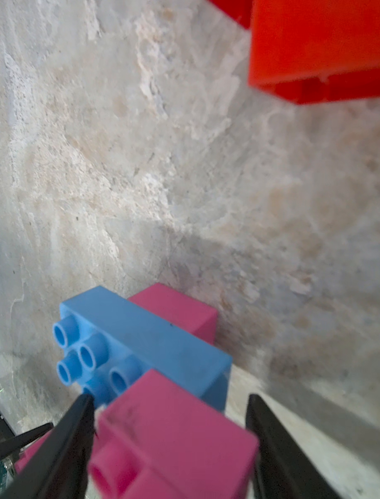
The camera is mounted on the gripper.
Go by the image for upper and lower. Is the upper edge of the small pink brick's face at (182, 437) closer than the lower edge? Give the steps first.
Normal (right, down, forward): [0.06, -0.86, -0.50]
Result: no

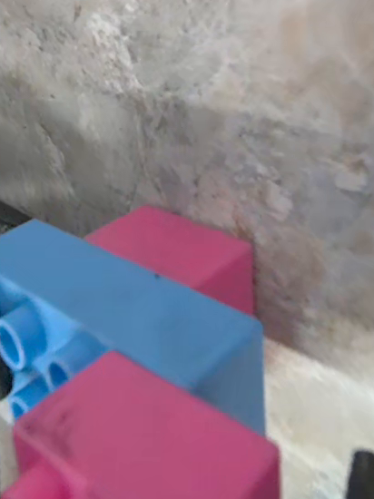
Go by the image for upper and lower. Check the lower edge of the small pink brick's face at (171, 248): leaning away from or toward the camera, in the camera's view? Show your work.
Normal (right, down, forward): [-0.14, -0.80, -0.58]
Result: toward

